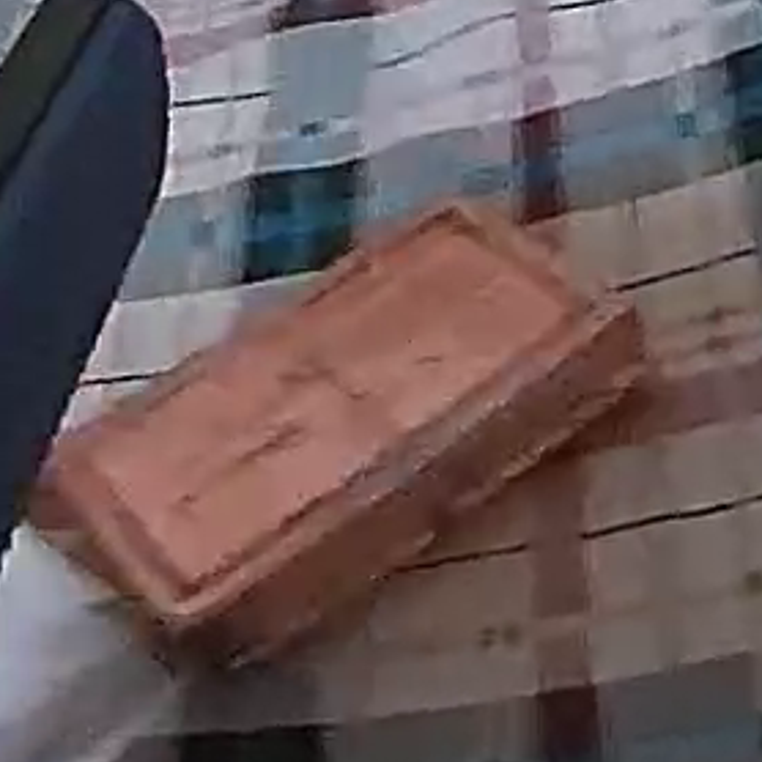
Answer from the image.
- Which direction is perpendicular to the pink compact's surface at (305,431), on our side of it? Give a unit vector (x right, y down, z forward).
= x=-0.31, y=-0.63, z=-0.71
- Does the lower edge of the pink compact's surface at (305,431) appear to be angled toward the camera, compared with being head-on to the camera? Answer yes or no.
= Yes.
